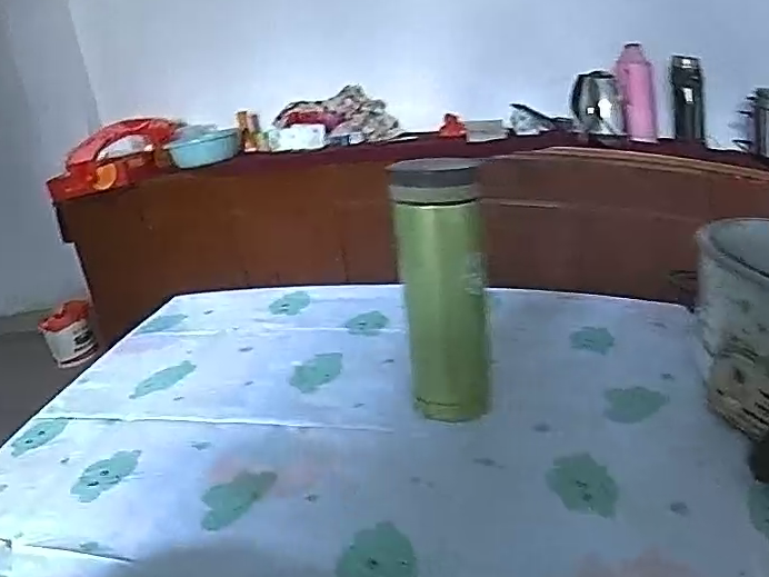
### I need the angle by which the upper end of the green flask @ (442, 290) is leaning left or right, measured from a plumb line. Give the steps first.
Ends: upper (426, 160); lower (454, 422)
Axis, lower to upper (right, down, forward): [-0.12, -0.95, -0.30]
Up: [-0.11, -0.94, -0.33]
Result: 0 deg

